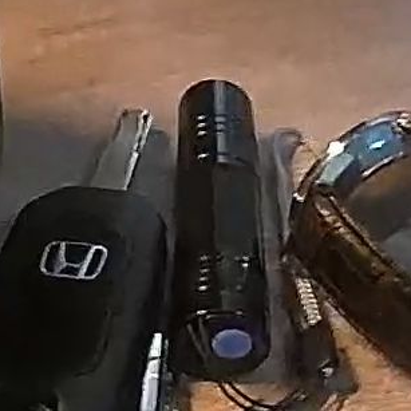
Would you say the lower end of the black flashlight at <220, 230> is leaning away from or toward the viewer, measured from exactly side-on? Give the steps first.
Ends: lower <225, 382>; upper <210, 79>
Axis, upper to lower (right, down, forward): (0.02, 0.66, -0.75)
Result: Toward the viewer
